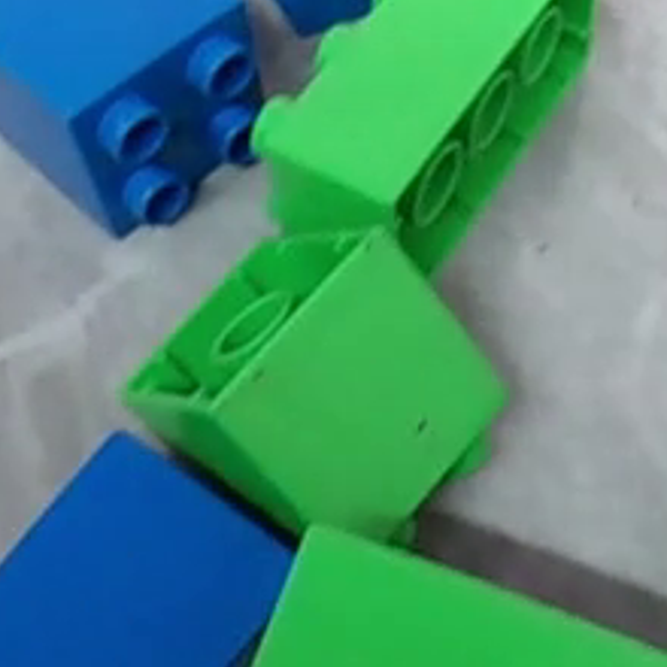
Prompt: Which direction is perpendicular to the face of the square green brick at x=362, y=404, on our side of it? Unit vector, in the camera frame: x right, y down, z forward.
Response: [0.44, 0.00, -0.90]

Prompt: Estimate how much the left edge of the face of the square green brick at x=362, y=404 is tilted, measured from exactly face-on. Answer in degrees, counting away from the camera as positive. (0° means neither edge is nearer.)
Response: -28

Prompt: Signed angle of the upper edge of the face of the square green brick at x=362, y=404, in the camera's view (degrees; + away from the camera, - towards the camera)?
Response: -3

